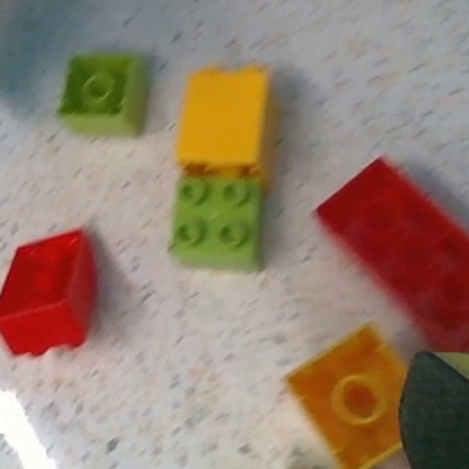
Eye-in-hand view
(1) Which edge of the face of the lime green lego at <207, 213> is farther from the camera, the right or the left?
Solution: The left edge.
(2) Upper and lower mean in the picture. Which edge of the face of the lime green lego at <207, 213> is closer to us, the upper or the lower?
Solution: The lower edge.
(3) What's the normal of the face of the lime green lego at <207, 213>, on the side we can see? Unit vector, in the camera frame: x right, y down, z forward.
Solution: [-0.19, -0.28, -0.94]
